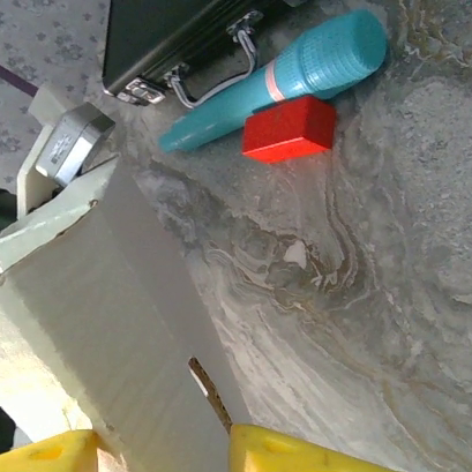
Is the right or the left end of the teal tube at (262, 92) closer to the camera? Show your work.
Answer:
Ends: right (383, 27); left (161, 147)
Axis, left to right (right, down, forward): (0.61, -0.08, -0.79)
Result: right
